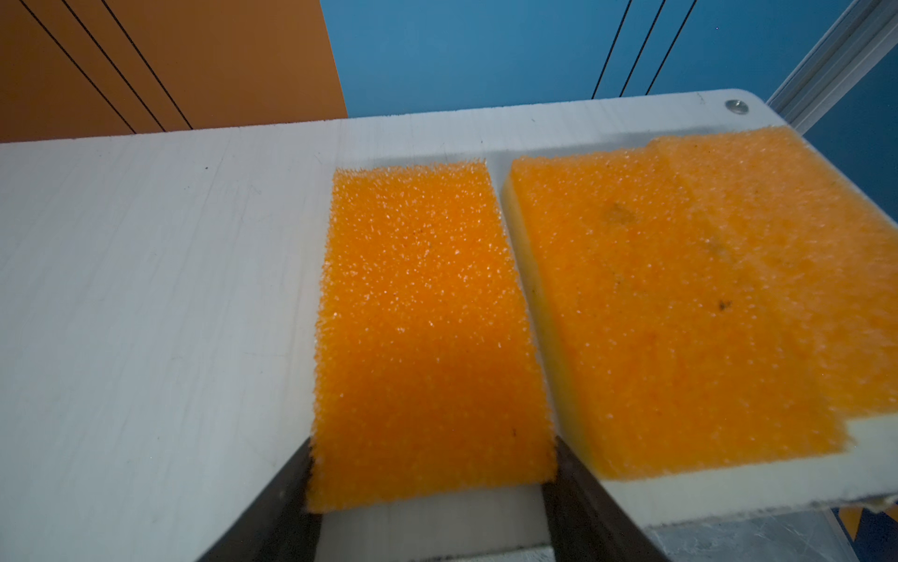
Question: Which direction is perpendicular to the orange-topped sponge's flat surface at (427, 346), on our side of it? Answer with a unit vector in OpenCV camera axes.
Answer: (0.05, -0.49, -0.87)

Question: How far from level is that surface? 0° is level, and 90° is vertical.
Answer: 2°

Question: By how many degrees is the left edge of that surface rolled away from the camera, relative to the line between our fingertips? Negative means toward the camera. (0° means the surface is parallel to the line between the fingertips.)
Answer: -1

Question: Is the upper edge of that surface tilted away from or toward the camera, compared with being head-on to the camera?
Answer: away from the camera

